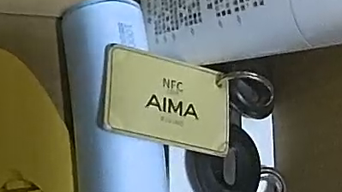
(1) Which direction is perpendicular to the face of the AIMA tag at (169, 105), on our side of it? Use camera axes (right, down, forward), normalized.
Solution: (0.46, -0.25, -0.85)
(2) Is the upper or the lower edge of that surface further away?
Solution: upper
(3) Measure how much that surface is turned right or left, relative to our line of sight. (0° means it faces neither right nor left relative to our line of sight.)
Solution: 28° right
